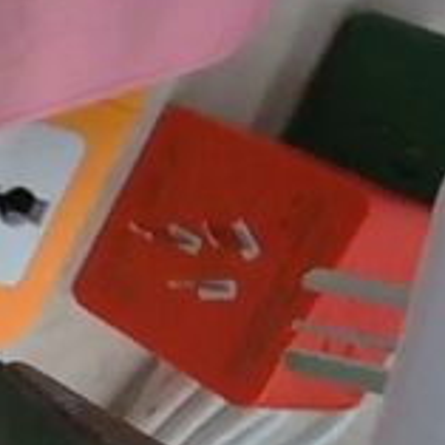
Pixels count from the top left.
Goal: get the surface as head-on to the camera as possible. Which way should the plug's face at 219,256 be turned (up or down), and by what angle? Turn it down by 6 degrees
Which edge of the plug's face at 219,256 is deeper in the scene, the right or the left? Left
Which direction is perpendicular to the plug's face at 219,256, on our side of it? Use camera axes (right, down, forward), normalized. (-0.43, -0.12, -0.90)
